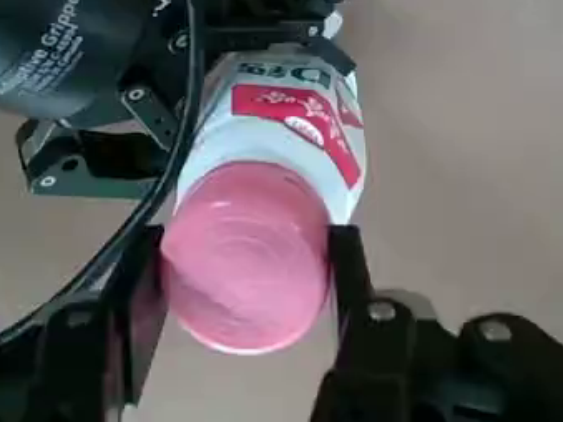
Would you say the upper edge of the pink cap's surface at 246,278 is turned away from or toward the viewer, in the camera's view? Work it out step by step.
Normal (right, down, forward): [-0.07, 0.21, -0.97]
Result: Toward the viewer
